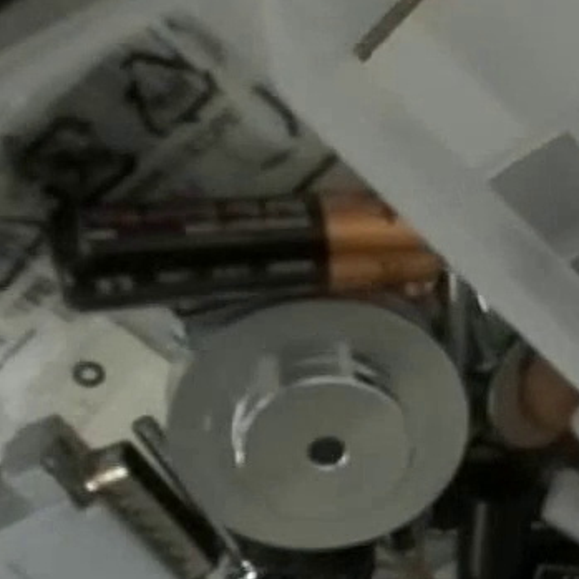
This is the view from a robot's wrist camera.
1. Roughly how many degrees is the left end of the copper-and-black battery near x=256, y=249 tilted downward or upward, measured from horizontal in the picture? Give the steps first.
Ends: left x=55, y=259; right x=438, y=240
Result: 3° down
